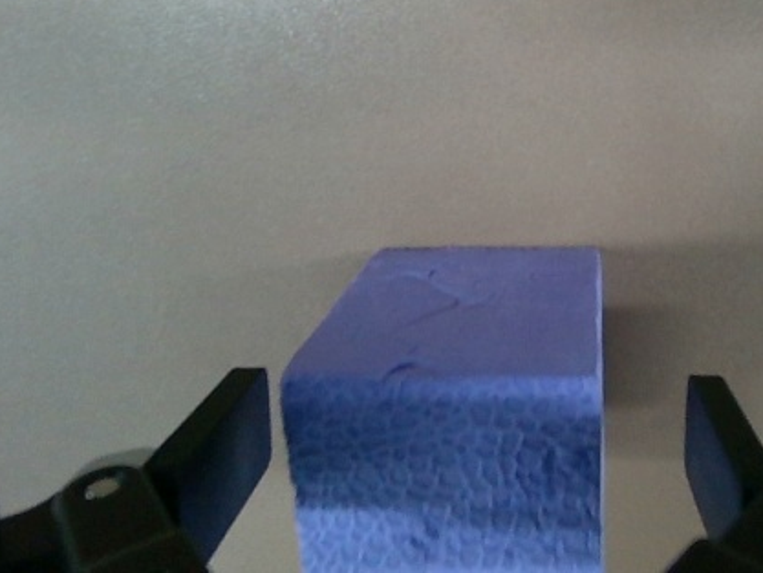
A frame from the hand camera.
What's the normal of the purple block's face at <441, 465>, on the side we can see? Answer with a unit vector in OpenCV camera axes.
(-0.28, 0.41, -0.87)
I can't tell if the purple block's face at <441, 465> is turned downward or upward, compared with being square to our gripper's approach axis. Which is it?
Down.
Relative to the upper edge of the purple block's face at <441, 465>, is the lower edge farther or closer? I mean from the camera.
Farther.
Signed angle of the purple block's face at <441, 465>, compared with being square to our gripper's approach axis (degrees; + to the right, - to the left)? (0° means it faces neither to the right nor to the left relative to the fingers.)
-6
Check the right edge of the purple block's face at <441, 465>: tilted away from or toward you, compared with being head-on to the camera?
Toward.
